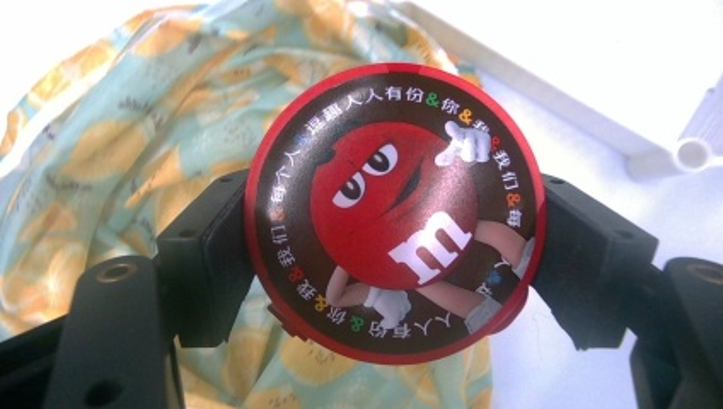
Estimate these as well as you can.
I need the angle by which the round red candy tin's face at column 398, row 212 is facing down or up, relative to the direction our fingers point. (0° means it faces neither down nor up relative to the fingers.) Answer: 15° up.
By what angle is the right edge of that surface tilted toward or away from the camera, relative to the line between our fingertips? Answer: 1° toward.
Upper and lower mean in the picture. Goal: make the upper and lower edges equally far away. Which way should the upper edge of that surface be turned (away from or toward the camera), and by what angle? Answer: Turn it 4° away from the camera.
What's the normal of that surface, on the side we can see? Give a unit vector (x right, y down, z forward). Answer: (-0.02, 0.05, -1.00)
